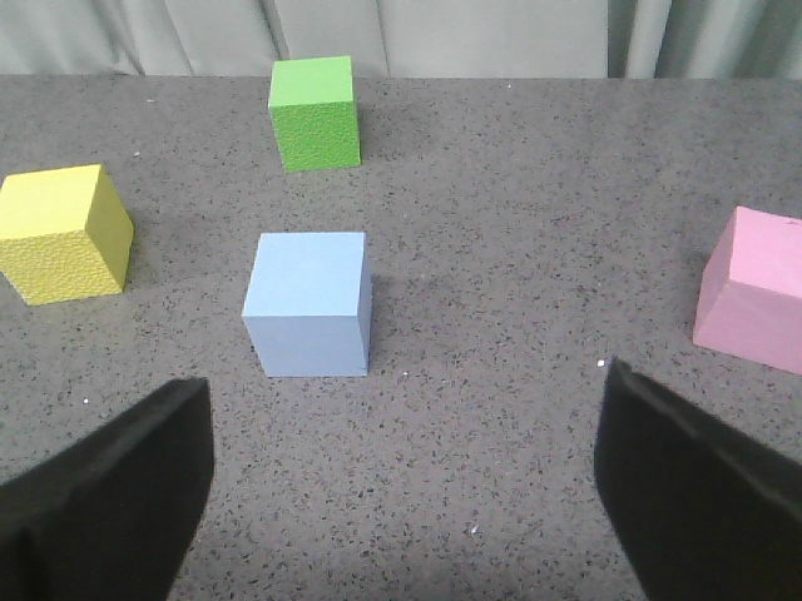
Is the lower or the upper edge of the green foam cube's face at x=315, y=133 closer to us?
Upper.

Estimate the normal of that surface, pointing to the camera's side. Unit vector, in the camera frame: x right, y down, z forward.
x=0.08, y=0.78, z=-0.62

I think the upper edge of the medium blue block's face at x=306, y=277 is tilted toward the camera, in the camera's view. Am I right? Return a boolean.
False

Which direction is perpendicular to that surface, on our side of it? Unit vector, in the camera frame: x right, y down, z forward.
x=-0.04, y=-0.61, z=-0.79

